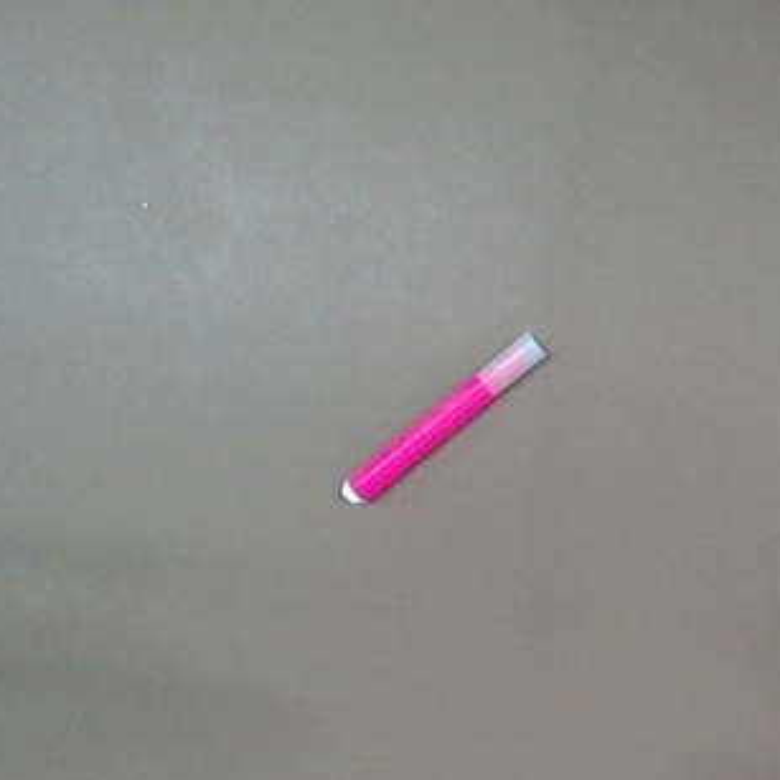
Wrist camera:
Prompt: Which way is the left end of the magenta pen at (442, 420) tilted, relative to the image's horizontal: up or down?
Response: down

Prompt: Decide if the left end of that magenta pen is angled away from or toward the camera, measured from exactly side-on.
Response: away

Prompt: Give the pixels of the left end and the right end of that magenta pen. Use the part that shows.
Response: (346, 499) and (537, 341)

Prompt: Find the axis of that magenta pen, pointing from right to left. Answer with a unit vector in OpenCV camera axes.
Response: (-0.75, 0.64, 0.18)

